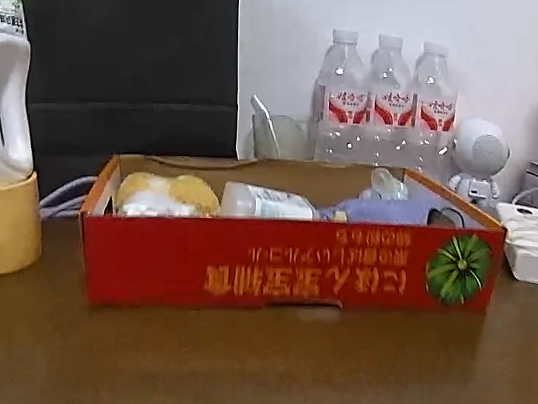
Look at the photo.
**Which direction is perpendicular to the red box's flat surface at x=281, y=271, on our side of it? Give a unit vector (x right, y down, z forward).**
[0.15, 0.30, -0.94]

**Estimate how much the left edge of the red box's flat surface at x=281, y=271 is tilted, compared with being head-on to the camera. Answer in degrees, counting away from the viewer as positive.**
-10

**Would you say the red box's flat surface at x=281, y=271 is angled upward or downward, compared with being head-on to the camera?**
down

